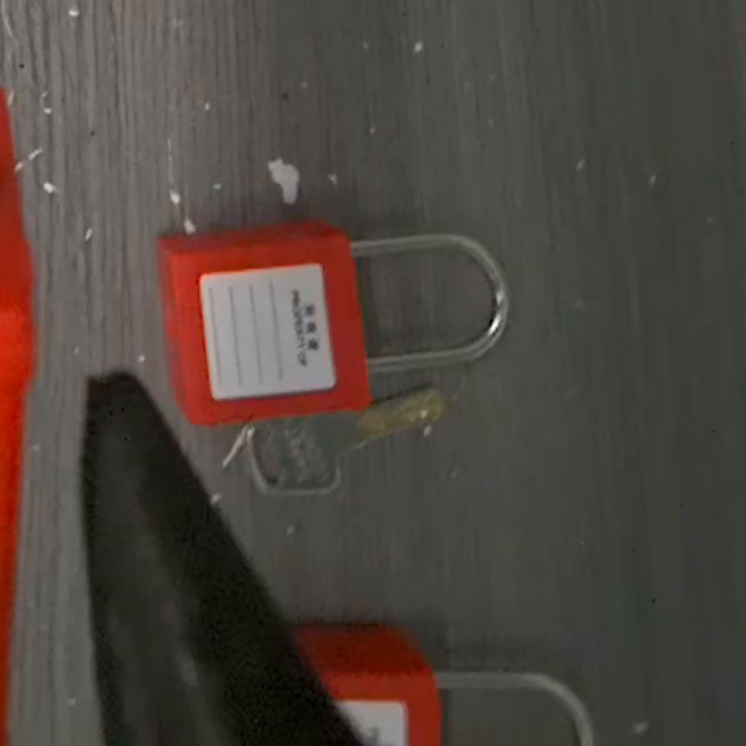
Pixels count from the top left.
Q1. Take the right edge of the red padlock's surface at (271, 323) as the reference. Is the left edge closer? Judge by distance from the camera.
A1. Yes.

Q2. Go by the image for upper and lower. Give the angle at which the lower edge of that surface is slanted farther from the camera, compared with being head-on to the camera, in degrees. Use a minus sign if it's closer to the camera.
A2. 16

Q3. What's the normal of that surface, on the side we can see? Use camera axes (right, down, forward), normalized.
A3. [0.36, 0.29, -0.89]

